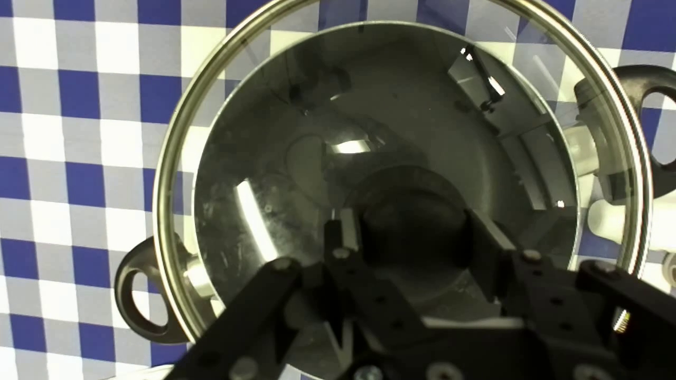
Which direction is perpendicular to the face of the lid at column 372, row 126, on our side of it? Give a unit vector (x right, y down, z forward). (-0.01, 0.11, -0.99)
